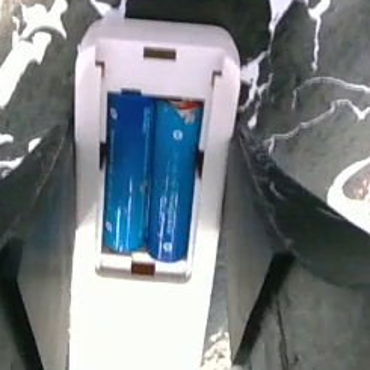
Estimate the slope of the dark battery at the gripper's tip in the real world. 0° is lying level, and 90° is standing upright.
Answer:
6 degrees
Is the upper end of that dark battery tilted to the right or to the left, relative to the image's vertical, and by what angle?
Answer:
4 degrees right
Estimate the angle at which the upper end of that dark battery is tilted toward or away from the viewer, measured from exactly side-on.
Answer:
30 degrees toward
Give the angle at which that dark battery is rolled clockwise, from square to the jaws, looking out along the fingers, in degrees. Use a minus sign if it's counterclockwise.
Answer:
3
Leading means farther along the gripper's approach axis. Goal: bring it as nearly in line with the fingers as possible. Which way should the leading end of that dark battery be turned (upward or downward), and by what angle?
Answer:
turn it 58 degrees down
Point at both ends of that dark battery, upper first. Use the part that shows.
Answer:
x=178, y=100 and x=166, y=261
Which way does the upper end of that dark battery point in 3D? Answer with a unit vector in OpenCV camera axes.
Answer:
[0.07, -0.86, -0.50]
